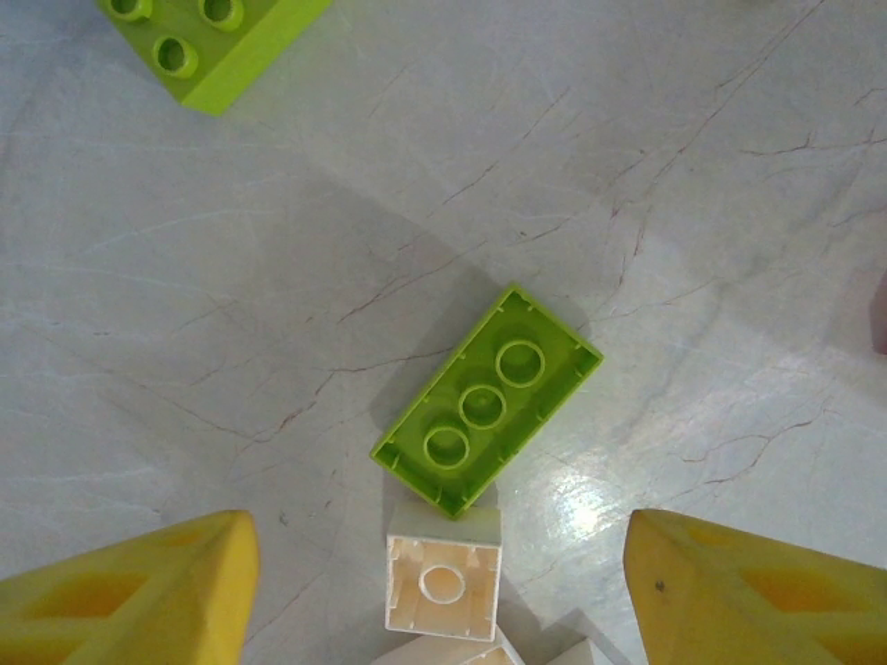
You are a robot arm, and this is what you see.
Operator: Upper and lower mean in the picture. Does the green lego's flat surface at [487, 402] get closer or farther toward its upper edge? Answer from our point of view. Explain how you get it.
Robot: Normal (right, down, forward): [-0.08, 0.24, -0.97]
Result: Closer.
